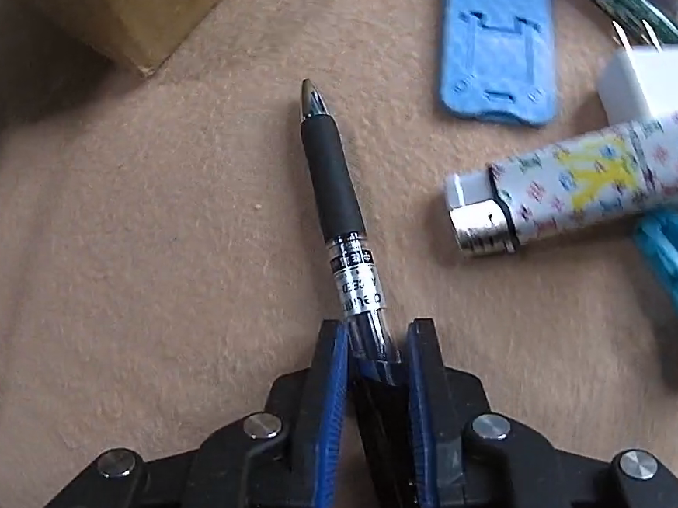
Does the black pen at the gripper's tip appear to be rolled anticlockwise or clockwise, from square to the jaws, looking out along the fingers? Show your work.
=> Ends: upper x=308, y=79; lower x=382, y=385
Axis, lower to upper (right, down, forward): (-0.23, -0.95, 0.22)
Fingers: (0.07, -0.34, 0.94)
Result: Anticlockwise
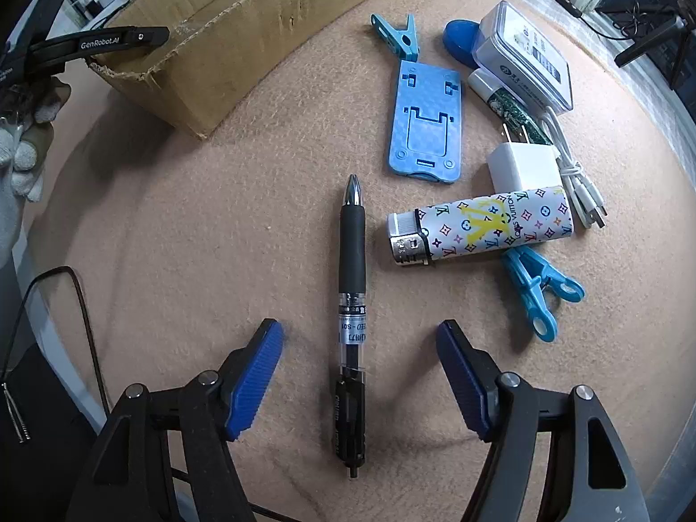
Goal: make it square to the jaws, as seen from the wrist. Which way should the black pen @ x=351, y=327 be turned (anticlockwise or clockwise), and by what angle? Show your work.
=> Ends: upper x=353, y=175; lower x=350, y=478
Axis, lower to upper (right, down, forward): (0.02, -0.99, 0.10)
Fingers: (0.03, -0.29, 0.96)
Result: Turn it anticlockwise by 1°
